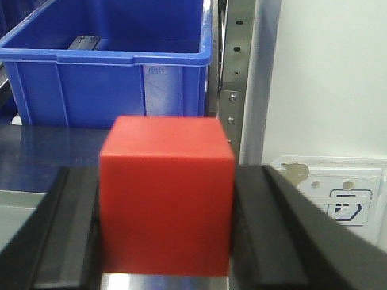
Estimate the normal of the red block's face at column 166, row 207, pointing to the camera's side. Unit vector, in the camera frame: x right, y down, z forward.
x=0.13, y=0.50, z=-0.86
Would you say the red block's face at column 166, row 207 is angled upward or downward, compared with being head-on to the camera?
Down.
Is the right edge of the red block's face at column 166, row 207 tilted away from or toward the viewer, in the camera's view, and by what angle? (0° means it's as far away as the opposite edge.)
5° away.
